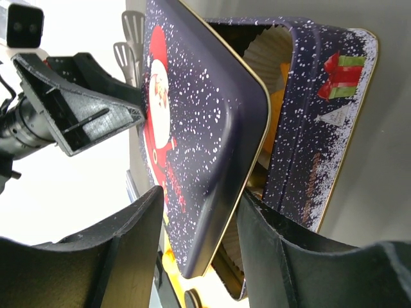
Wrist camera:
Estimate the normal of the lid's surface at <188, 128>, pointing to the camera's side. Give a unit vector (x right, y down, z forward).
(-0.91, 0.06, -0.42)

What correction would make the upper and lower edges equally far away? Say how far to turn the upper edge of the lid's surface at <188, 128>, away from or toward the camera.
Turn it away from the camera by 4 degrees

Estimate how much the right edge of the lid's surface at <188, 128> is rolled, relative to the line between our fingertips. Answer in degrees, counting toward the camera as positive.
66

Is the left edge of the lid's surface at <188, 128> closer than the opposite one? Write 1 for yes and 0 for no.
0

